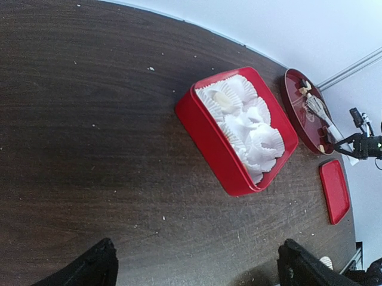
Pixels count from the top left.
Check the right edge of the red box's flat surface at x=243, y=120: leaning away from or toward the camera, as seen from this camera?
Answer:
Away
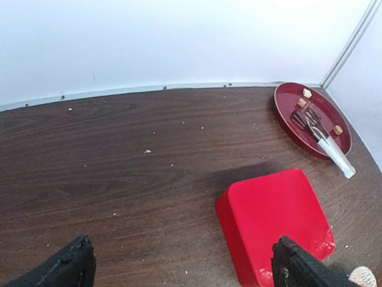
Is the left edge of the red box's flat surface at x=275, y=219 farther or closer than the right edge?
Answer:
Closer
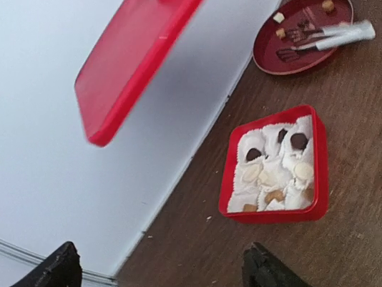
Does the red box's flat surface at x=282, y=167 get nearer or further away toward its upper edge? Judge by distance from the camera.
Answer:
Further away
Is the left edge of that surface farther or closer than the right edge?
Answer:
Farther
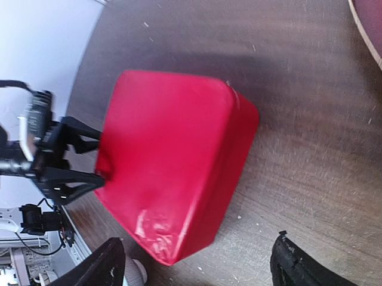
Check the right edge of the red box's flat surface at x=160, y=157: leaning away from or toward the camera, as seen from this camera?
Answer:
Toward
